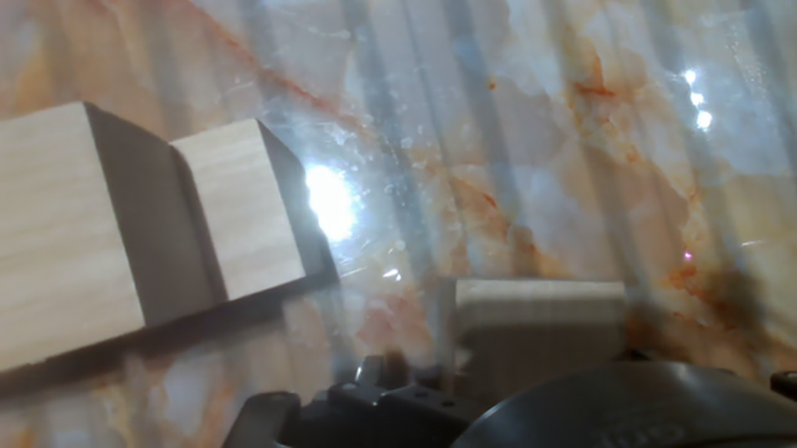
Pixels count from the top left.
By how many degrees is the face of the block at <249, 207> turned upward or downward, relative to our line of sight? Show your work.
Normal (right, down, forward): [0.03, -0.06, -1.00]
Result: Up by 5°
